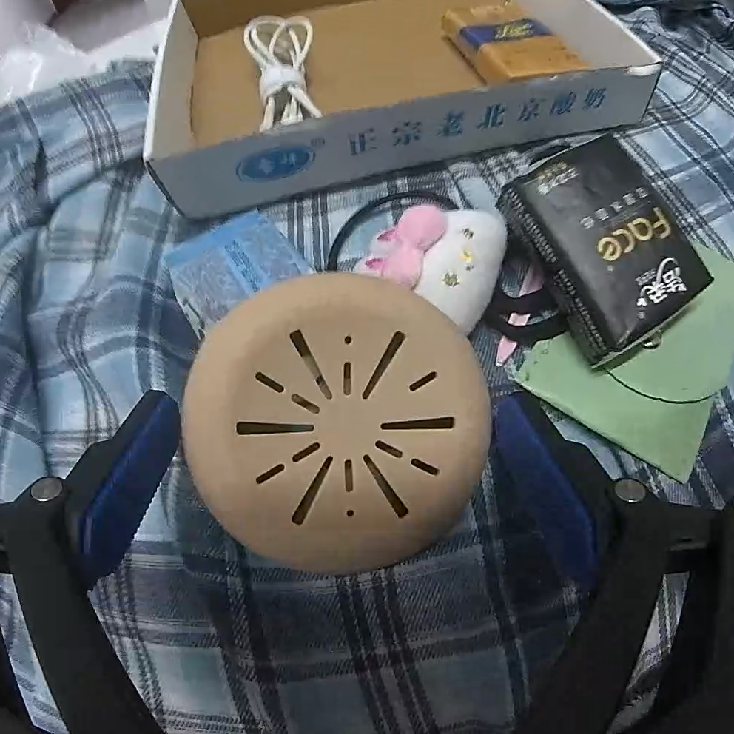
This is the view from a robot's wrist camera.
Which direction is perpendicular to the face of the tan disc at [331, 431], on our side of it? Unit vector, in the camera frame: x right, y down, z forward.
x=0.11, y=-0.10, z=-0.99
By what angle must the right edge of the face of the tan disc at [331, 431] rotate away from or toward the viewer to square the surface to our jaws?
Turn it 2° toward the viewer
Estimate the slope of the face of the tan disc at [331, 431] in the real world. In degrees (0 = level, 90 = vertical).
19°
